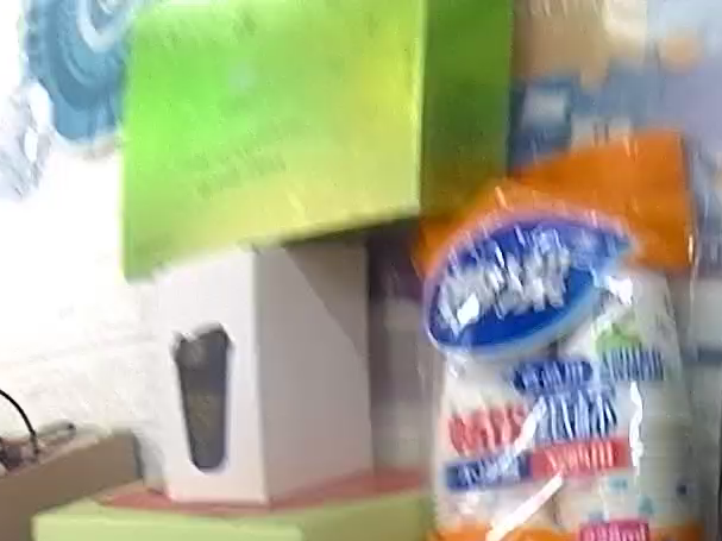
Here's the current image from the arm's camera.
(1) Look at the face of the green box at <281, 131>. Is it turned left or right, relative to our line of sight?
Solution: Left.
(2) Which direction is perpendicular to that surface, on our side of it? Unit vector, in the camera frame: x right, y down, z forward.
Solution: x=-0.69, y=-0.02, z=-0.72
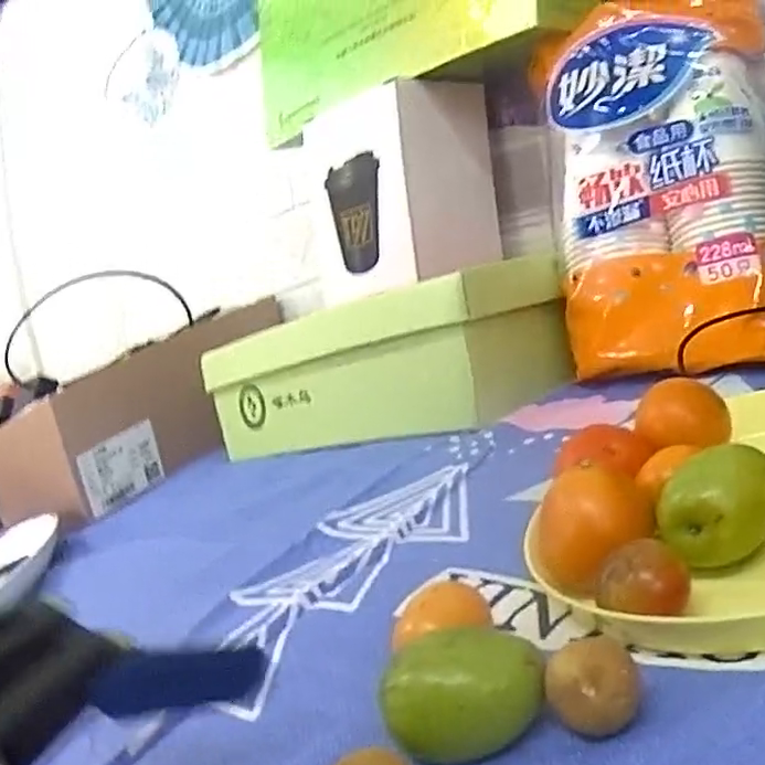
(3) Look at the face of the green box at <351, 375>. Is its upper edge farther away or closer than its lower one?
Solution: Closer.
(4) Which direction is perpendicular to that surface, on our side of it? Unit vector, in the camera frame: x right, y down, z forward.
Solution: x=-0.70, y=0.26, z=-0.67
